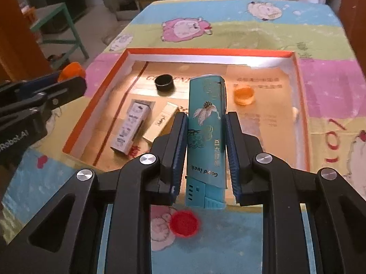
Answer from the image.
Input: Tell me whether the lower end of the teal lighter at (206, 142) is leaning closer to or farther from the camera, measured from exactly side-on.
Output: closer to the camera
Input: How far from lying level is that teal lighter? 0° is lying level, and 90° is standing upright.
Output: 14 degrees
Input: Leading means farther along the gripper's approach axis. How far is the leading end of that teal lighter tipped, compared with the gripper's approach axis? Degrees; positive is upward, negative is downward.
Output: 39
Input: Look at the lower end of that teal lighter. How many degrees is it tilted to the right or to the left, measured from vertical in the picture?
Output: 0 degrees
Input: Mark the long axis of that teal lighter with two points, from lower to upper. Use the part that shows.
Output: (206, 209) and (207, 74)
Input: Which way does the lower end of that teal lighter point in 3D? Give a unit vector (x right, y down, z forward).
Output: x=-0.06, y=0.96, z=-0.27
